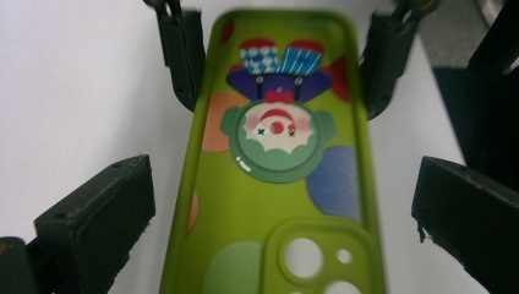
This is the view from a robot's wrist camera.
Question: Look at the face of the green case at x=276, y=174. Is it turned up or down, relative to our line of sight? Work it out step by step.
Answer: Normal (right, down, forward): [-0.03, -0.41, -0.91]
Result: up

